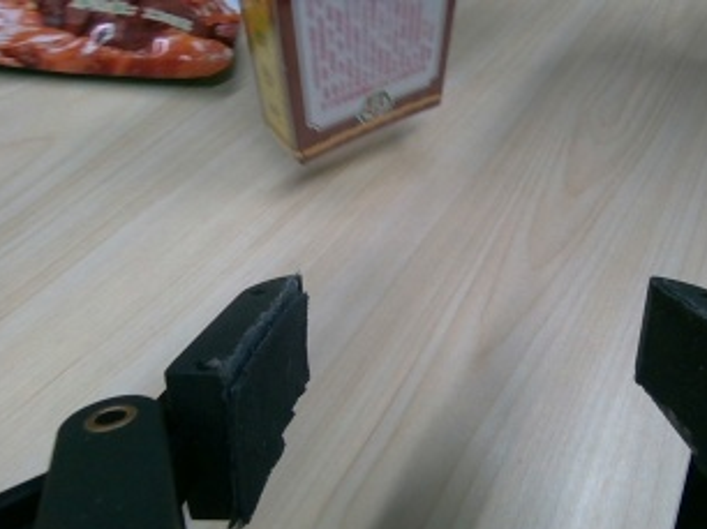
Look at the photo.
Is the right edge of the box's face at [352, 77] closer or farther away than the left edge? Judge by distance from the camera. Farther away
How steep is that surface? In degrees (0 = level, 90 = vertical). 81°
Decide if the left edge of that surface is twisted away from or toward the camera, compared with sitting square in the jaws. Toward the camera
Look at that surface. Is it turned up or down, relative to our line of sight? Down
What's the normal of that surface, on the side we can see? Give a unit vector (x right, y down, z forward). (0.55, 0.61, -0.57)
